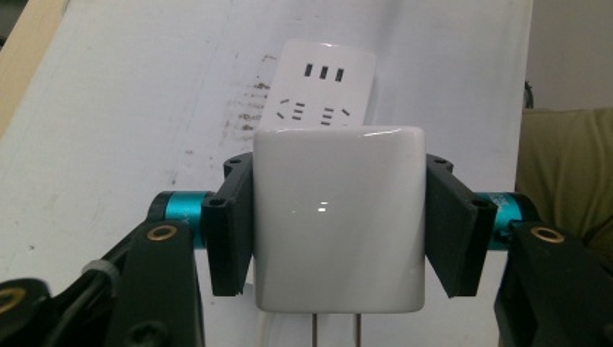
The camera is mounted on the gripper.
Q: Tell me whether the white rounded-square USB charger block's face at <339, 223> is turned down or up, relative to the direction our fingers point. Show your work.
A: Normal (right, down, forward): x=-0.04, y=0.04, z=-1.00
Fingers: x=0.00, y=-0.30, z=0.95
Result: Up.
